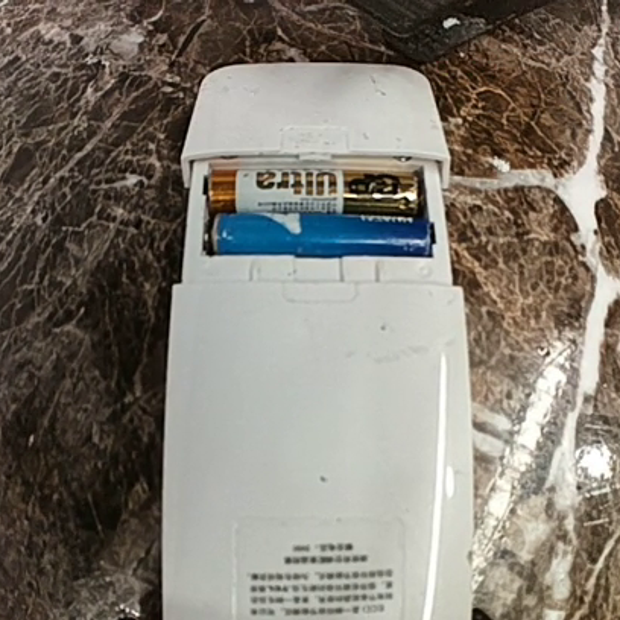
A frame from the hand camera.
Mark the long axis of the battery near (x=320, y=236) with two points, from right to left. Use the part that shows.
(x=431, y=239) and (x=208, y=236)
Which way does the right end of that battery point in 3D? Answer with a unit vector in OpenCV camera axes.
(1.00, 0.01, 0.01)
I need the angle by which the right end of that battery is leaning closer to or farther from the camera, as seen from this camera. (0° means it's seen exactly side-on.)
Farther from the camera by 2°.
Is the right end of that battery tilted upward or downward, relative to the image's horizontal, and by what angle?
Downward by 1°.
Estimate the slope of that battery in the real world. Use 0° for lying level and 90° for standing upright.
0°.
